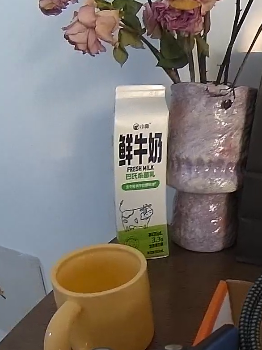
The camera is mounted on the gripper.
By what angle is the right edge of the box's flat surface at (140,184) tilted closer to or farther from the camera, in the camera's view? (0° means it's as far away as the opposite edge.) farther by 8 deg
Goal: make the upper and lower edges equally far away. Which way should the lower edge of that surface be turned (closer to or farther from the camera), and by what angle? turn it closer to the camera by 13 deg
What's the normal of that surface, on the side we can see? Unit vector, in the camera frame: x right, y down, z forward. [0.10, 0.20, -0.97]
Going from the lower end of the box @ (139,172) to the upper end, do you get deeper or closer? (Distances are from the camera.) closer
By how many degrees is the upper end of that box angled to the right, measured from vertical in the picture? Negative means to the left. 0
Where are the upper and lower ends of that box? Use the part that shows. (144,84) and (143,259)
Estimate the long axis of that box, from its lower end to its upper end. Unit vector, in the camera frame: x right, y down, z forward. [-0.03, -0.98, -0.19]
